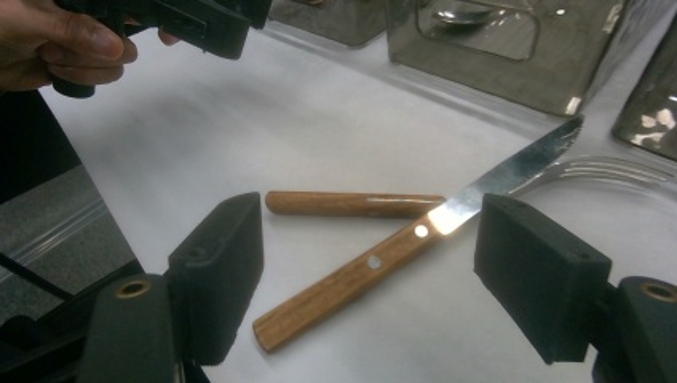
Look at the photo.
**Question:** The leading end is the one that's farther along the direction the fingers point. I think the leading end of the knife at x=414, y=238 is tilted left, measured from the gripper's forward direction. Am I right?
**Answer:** No

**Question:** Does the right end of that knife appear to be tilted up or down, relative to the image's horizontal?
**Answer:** Up

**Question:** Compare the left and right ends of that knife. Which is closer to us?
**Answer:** Left

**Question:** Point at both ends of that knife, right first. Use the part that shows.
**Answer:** x=587, y=122 and x=258, y=341

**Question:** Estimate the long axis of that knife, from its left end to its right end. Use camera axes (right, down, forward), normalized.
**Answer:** [0.84, -0.50, 0.21]

